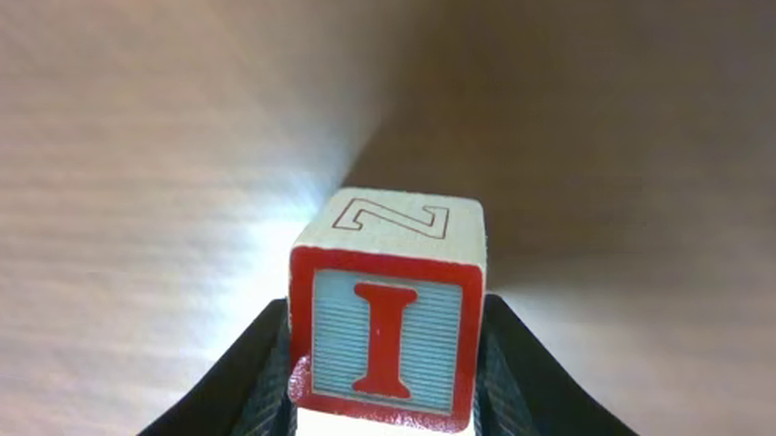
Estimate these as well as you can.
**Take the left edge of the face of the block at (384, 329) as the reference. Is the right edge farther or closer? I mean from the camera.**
closer

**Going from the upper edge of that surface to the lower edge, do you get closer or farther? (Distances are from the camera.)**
farther

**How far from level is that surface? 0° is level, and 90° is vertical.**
5 degrees

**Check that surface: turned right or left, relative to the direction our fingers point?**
left

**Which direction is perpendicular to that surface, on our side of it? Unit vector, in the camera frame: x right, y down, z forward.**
(-0.13, 0.27, -0.96)

